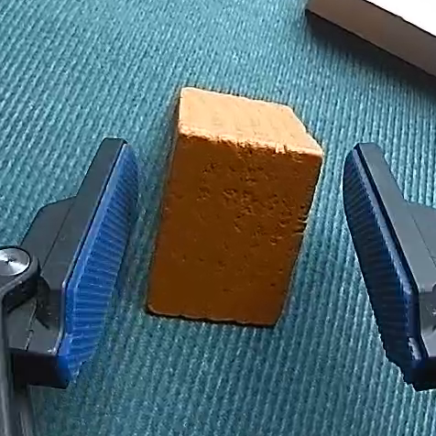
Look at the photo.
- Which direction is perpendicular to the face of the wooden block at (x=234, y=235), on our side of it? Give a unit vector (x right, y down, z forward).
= x=0.08, y=0.47, z=-0.88
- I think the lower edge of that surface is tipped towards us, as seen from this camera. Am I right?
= no
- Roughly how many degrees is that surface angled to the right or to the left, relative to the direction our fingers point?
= to the right by 6°
